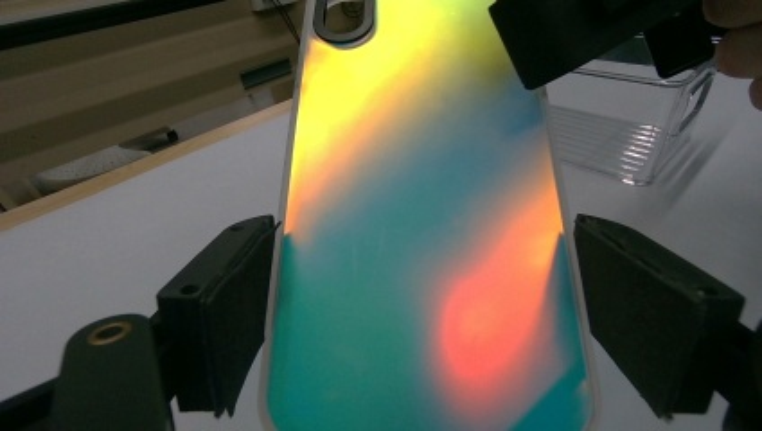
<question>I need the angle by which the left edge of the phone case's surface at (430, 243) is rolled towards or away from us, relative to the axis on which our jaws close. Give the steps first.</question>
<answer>Normal (right, down, forward): x=-0.04, y=-0.34, z=-0.94
Line between the fingertips: x=1.00, y=0.00, z=0.00
Result: 2° away</answer>
